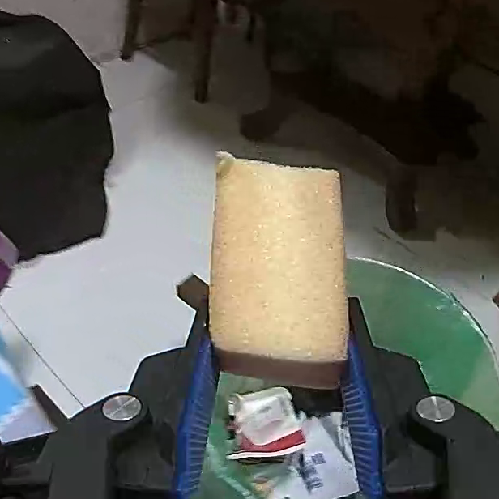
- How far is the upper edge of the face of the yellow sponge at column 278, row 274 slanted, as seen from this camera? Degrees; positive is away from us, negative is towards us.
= 22
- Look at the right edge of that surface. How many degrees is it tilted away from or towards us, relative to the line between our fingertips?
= away by 1 deg
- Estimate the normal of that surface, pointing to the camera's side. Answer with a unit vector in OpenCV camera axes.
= x=-0.02, y=-0.42, z=-0.91
